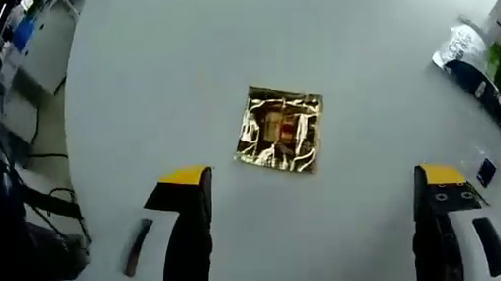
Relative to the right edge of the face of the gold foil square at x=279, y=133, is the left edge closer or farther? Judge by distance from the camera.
Farther.
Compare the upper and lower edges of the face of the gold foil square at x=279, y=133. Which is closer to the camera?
The lower edge.
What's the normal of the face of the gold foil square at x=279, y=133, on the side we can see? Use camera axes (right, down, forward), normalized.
(-0.29, -0.22, -0.93)
